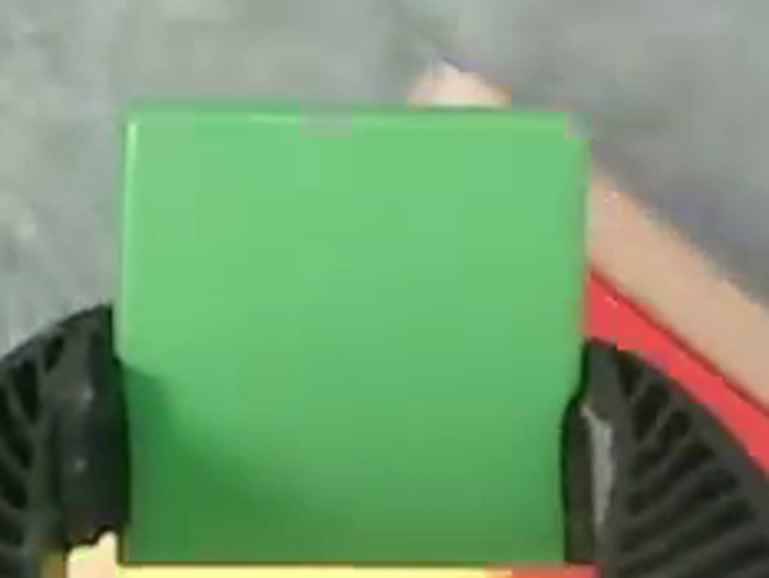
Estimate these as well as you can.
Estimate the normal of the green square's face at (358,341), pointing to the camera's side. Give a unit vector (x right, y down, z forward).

x=0.14, y=0.05, z=-0.99

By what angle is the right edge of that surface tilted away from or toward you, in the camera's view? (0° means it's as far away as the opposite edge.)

7 degrees away.

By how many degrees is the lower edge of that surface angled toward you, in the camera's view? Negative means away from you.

-5

